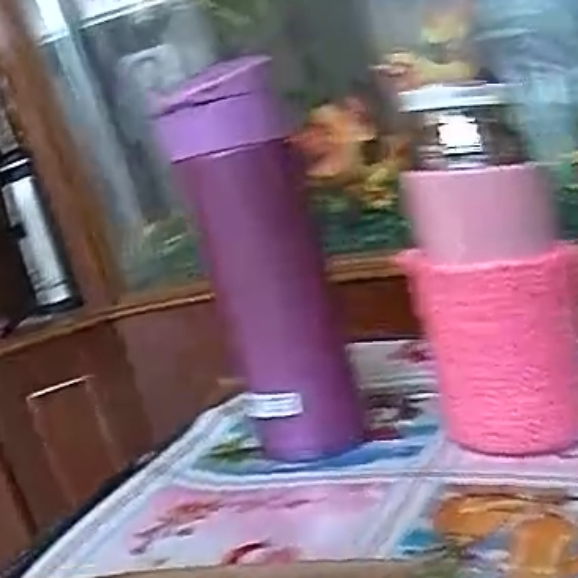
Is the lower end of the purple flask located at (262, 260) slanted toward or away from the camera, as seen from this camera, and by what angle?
Away by 5 deg

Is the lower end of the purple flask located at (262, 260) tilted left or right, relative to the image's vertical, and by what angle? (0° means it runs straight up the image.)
Right by 17 deg

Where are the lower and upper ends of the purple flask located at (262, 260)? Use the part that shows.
(317, 459) and (197, 68)

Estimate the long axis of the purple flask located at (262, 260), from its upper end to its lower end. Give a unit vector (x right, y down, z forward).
x=0.23, y=0.96, z=0.12

